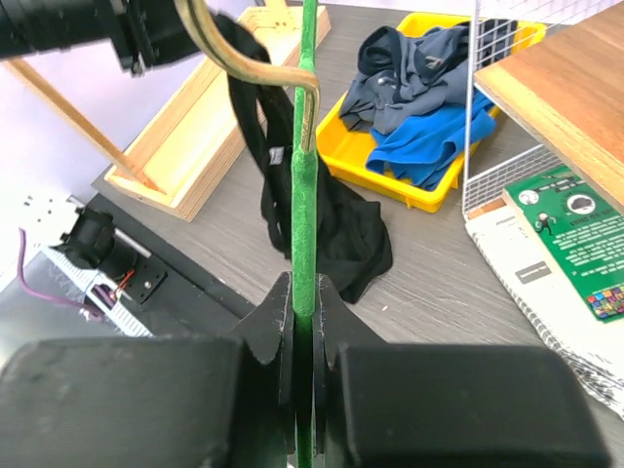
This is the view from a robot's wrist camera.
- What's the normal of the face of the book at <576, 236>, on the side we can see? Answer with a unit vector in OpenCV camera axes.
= [-0.30, -0.50, -0.81]
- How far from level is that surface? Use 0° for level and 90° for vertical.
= 1°.
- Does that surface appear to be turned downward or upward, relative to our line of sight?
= Upward.
